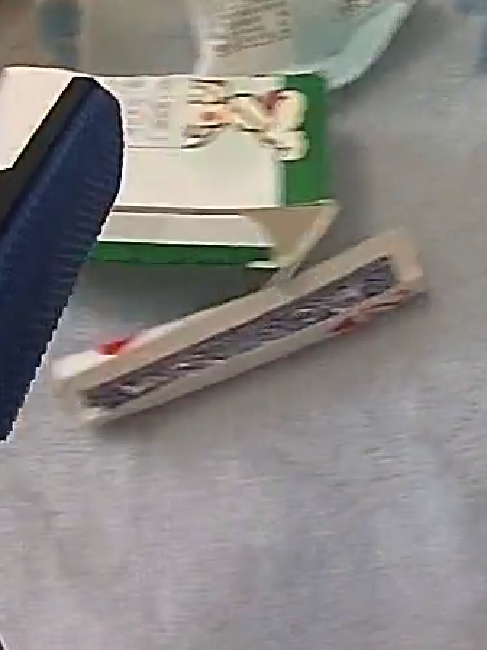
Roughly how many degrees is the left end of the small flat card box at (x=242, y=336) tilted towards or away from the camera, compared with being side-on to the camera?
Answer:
0 degrees
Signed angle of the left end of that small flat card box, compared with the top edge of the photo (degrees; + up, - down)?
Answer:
-22
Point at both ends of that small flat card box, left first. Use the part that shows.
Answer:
(x=62, y=402) and (x=420, y=259)
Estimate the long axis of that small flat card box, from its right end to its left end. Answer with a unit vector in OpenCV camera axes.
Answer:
x=-0.92, y=0.40, z=-0.01
